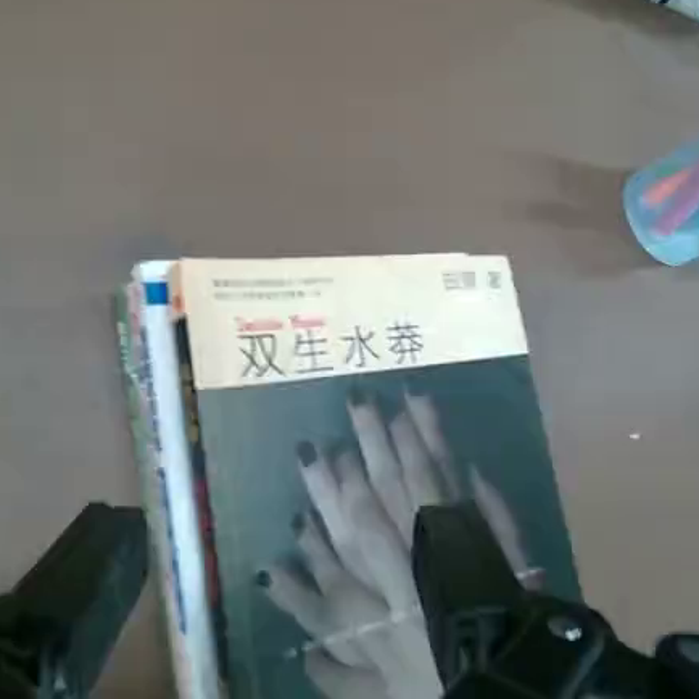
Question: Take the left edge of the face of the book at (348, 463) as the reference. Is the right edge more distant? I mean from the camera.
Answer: yes

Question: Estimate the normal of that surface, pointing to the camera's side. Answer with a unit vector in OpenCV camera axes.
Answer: x=0.45, y=-0.23, z=-0.86

